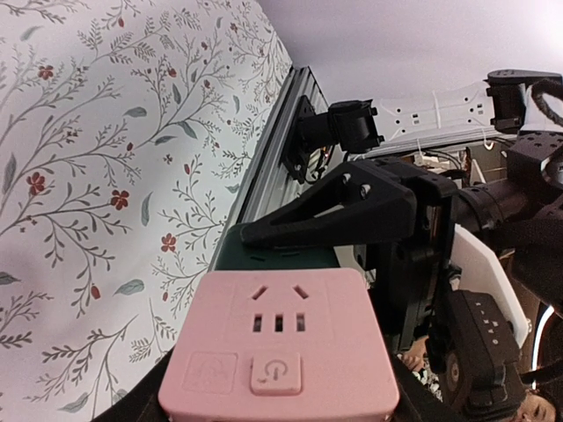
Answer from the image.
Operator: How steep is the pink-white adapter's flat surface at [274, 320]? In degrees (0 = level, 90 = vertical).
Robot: 69°
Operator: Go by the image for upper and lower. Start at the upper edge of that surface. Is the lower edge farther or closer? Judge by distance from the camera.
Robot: Closer
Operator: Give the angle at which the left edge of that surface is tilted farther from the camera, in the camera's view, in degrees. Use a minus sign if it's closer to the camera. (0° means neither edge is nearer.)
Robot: 0
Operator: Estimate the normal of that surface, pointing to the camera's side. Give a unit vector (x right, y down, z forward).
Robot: [0.01, -0.87, -0.49]
